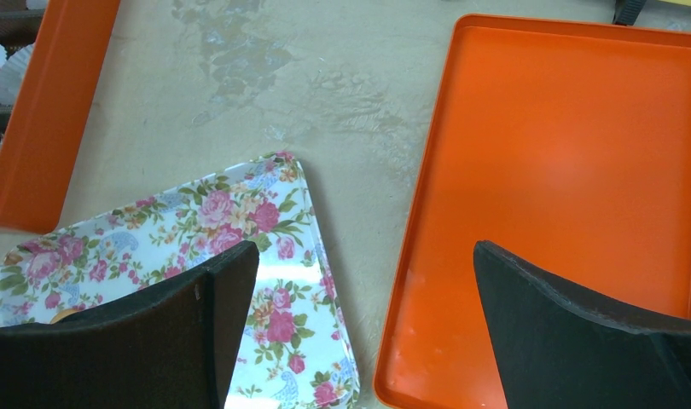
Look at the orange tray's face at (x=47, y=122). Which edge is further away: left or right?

Right

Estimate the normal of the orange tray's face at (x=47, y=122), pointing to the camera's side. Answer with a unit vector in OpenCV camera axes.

(0.97, 0.06, -0.23)

